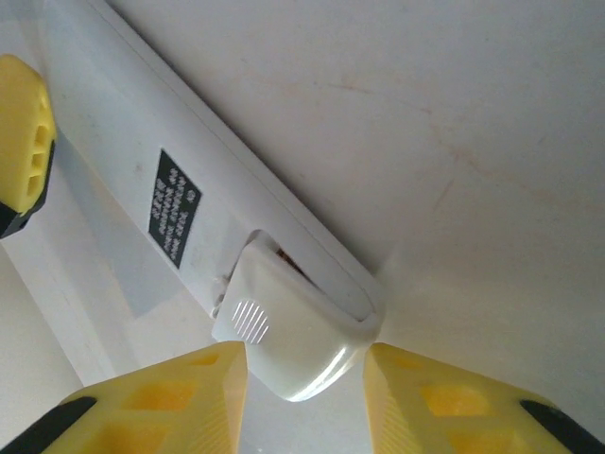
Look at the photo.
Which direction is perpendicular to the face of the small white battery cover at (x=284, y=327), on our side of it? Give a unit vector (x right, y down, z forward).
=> x=-0.61, y=0.35, z=-0.71
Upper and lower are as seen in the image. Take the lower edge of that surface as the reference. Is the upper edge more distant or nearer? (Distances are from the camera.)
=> nearer
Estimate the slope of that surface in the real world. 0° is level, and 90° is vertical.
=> 3°
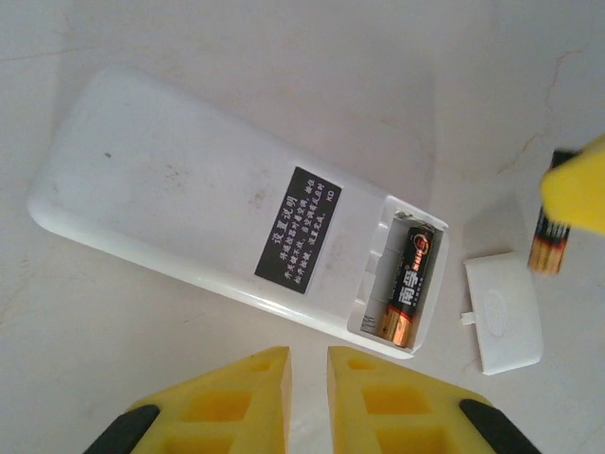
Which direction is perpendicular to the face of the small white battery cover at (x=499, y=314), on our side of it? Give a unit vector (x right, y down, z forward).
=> x=0.28, y=-0.14, z=-0.95
